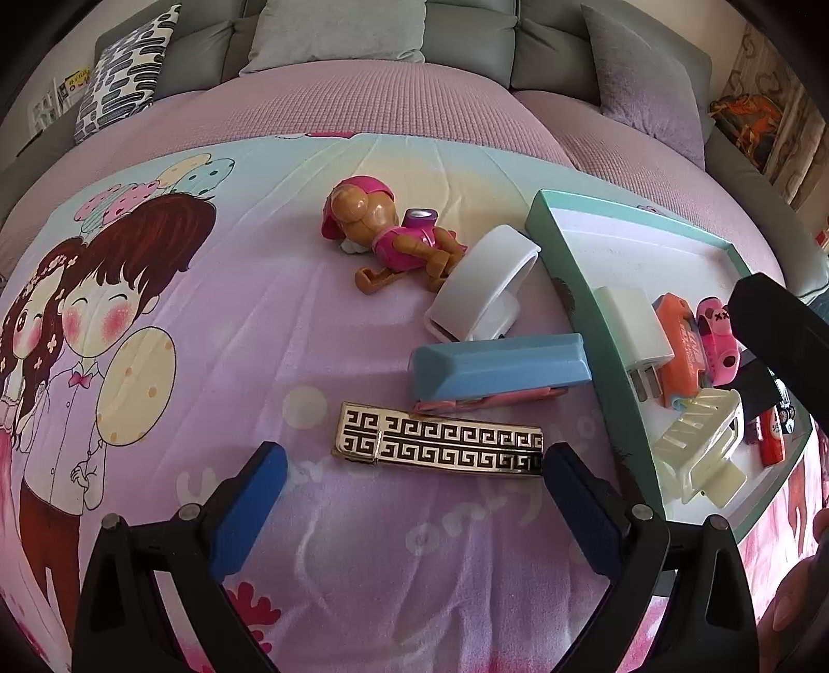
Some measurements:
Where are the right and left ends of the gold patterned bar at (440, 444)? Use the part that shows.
(545, 452) and (335, 431)
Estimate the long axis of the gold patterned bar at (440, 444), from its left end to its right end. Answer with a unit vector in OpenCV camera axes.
(0.99, 0.14, 0.05)
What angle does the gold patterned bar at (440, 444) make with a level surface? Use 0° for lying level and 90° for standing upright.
0°.
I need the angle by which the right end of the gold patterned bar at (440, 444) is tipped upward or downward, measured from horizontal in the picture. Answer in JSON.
{"direction": "down", "degrees": 6}
